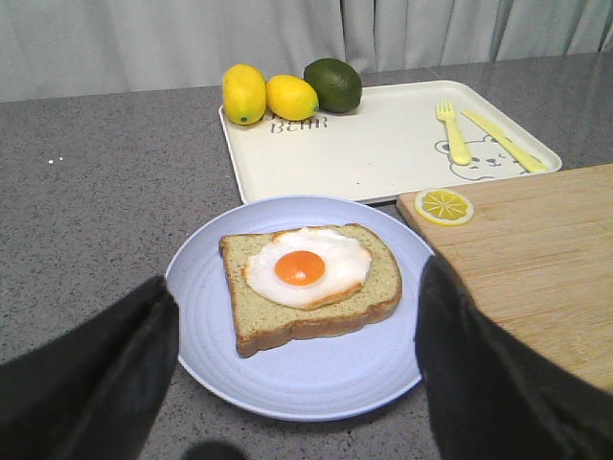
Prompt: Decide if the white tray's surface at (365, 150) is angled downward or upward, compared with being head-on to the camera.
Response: up

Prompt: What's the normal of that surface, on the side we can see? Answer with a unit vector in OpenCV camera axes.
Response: [0.02, -0.76, -0.65]

